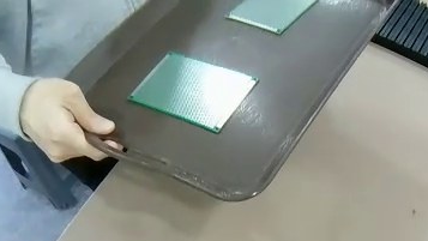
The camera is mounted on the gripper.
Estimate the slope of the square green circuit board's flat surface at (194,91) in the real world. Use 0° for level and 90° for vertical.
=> 4°
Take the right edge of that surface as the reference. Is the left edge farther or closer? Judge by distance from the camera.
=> farther
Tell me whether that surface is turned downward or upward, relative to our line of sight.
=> up
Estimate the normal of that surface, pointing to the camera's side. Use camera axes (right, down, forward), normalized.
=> [-0.16, -0.65, -0.75]
